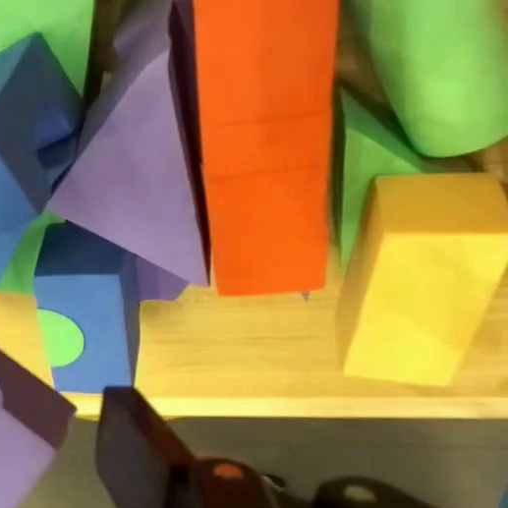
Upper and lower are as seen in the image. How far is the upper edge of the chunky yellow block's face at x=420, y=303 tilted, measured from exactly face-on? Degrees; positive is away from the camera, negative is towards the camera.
-41
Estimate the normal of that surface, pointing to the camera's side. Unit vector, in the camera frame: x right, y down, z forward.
x=-0.01, y=0.61, z=-0.80
